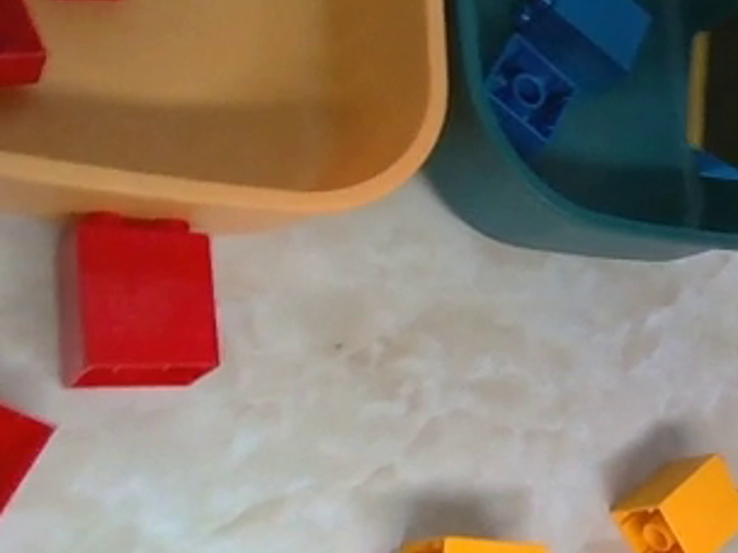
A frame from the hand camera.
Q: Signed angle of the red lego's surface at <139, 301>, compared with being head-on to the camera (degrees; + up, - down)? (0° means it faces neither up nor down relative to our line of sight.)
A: 15
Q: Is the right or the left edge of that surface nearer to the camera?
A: The left edge.
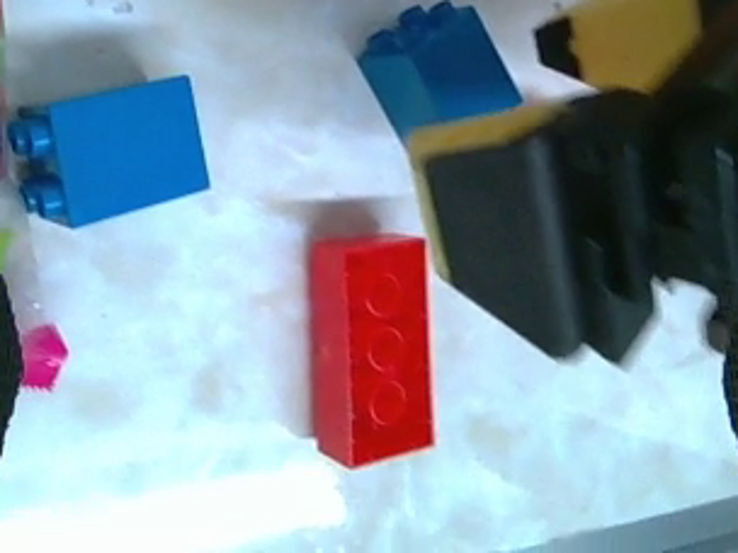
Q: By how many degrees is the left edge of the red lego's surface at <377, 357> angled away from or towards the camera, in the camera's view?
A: 34° towards the camera.
